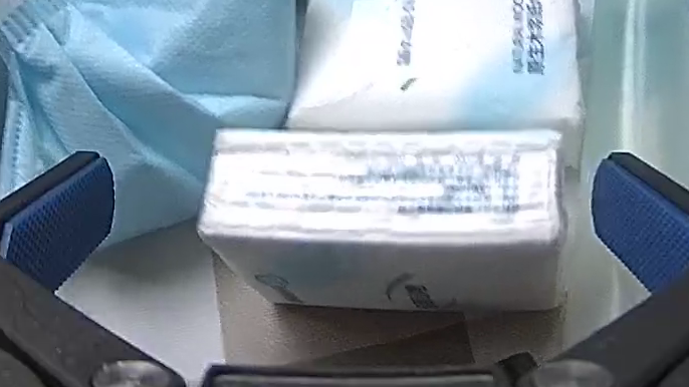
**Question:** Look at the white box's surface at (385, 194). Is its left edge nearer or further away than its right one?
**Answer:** further away

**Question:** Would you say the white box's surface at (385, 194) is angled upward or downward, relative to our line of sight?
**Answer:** up

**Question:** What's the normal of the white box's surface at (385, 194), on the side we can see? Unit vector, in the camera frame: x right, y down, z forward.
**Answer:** [-0.26, -0.33, -0.90]

